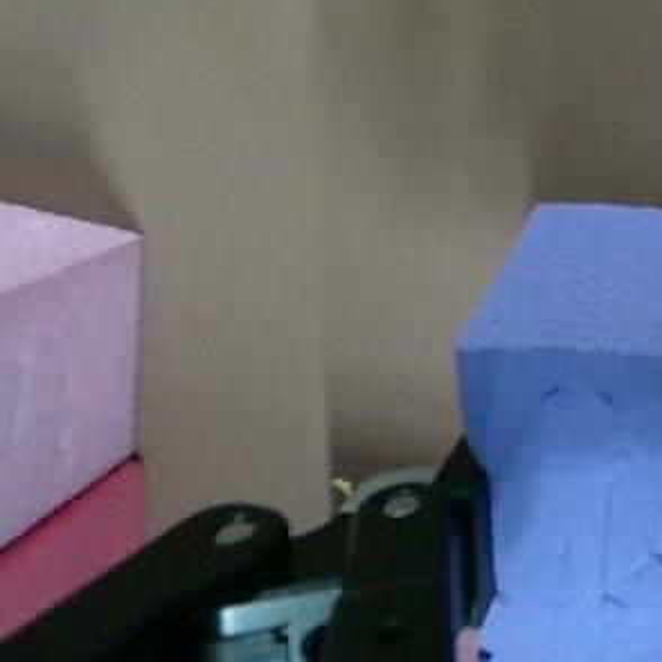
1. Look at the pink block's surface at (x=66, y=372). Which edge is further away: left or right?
The right edge
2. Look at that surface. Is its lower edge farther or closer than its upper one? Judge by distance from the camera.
Farther
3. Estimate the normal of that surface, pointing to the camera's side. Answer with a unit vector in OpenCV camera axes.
x=0.87, y=0.26, z=-0.43
